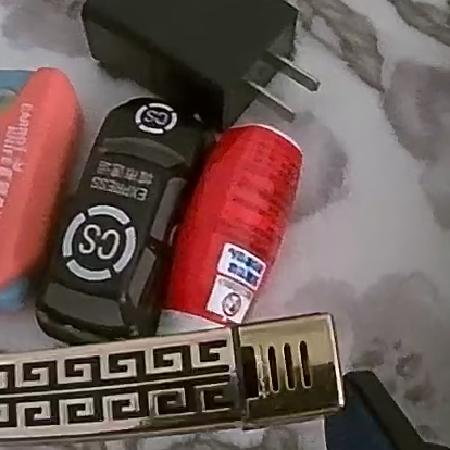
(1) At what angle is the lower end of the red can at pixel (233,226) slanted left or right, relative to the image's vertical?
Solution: left by 19°
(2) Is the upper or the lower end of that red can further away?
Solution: upper
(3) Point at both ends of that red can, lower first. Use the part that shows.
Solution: (197,326) and (267,126)
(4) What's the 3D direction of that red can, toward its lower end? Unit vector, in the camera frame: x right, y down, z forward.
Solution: x=-0.32, y=0.90, z=-0.28
